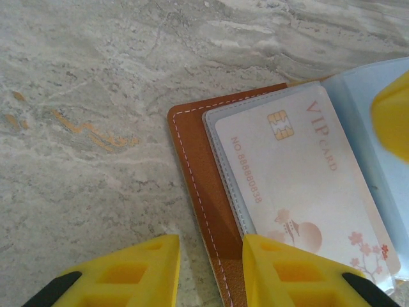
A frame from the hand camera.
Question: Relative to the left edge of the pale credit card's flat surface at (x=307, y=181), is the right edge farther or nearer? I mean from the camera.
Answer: farther

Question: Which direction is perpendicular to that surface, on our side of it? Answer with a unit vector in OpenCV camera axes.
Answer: (0.16, -0.15, -0.97)

